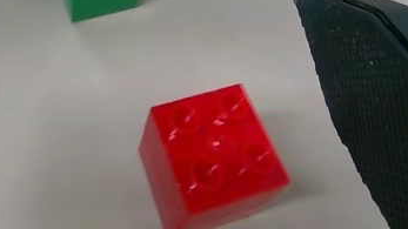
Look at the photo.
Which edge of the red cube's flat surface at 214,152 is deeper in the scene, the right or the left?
the right edge
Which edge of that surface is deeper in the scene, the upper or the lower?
the upper edge
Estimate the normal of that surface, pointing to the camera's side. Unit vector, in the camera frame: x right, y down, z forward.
x=0.15, y=-0.42, z=-0.90
